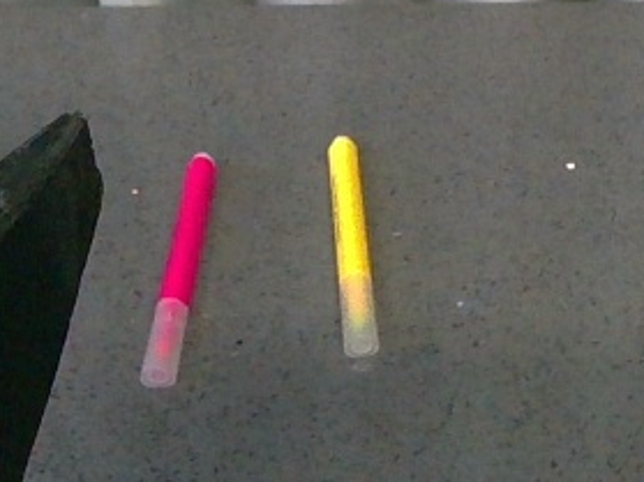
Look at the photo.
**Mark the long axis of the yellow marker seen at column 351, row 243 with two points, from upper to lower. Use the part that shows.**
column 341, row 136 and column 361, row 357

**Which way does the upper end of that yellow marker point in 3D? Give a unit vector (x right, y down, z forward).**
(-0.05, -0.76, 0.65)

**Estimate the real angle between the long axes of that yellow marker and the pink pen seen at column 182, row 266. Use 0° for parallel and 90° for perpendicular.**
7 degrees

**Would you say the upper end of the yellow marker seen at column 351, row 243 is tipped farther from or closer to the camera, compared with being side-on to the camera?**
farther

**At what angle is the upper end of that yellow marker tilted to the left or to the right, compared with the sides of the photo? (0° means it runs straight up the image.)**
left by 5 degrees

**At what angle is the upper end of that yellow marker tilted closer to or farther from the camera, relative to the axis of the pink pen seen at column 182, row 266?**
farther by 3 degrees

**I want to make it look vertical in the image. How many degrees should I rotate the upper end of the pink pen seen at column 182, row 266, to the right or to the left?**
turn it left by 12 degrees

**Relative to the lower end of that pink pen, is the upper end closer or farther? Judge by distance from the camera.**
farther

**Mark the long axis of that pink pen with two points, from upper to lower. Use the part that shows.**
column 206, row 153 and column 156, row 387

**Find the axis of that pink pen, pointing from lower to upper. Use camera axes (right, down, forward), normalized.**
(0.05, -0.79, 0.61)

